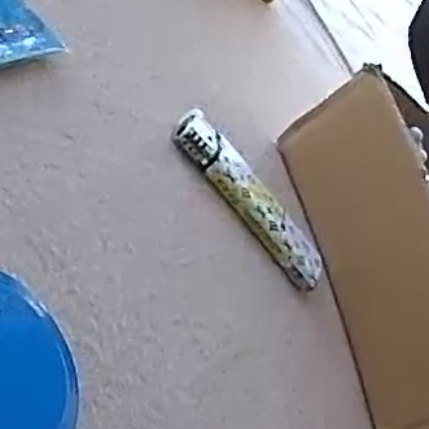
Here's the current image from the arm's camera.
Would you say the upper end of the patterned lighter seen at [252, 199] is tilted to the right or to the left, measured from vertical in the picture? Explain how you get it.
Ends: upper [181, 118]; lower [319, 283]
Result: Left.
